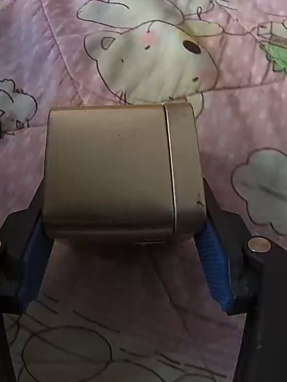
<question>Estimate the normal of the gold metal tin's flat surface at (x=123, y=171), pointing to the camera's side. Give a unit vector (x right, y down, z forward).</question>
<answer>(0.01, -0.22, -0.98)</answer>
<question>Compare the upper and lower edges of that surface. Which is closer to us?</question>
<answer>the lower edge</answer>
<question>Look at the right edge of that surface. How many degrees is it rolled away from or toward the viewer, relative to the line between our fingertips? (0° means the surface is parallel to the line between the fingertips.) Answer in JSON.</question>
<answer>{"direction": "toward", "degrees": 3}</answer>
